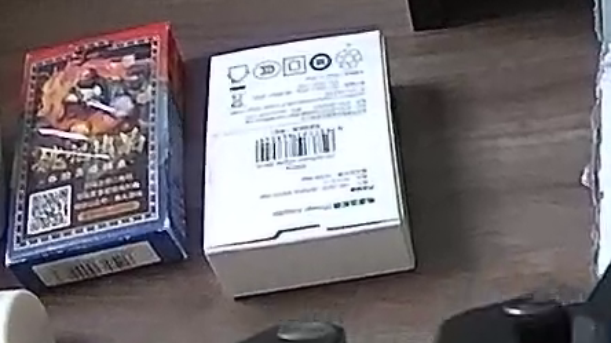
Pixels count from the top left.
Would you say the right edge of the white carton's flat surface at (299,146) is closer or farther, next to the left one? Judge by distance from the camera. closer
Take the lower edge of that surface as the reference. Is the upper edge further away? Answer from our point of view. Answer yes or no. yes
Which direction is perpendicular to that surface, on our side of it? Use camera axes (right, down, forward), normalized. (-0.23, -0.60, -0.77)
